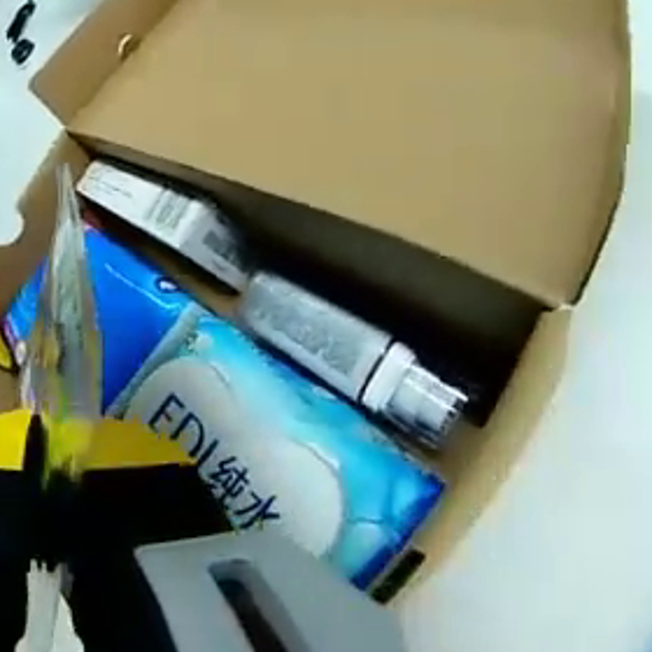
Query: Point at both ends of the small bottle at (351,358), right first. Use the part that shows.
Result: (453,424) and (245,290)
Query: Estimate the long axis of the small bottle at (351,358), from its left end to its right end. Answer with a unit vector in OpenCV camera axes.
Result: x=0.77, y=0.46, z=-0.44
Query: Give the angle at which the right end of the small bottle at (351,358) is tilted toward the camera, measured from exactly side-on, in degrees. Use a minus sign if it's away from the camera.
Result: 23
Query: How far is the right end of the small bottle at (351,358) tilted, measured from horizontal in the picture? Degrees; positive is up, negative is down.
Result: -33
